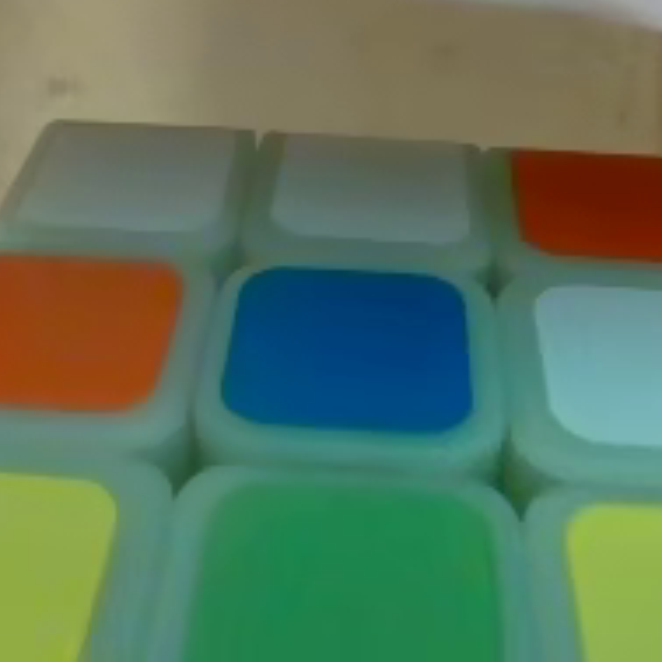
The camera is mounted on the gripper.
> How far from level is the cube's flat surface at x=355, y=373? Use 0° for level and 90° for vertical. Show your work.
Normal (right, down, forward): (0.02, -0.70, -0.71)
Up: (-0.05, 0.56, -0.83)
Result: 79 degrees.
